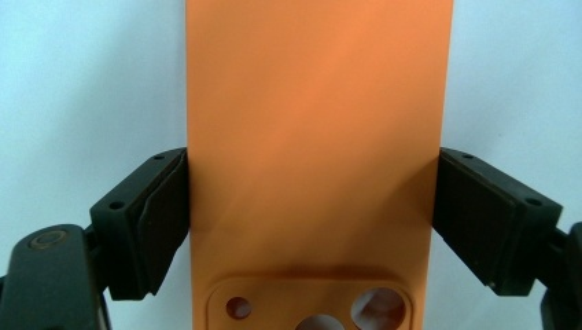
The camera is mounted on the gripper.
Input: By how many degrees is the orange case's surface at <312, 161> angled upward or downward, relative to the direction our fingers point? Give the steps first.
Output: Normal (right, down, forward): x=0.02, y=0.14, z=-0.99
Fingers: x=0.00, y=-0.30, z=0.95
Result: 10 degrees upward
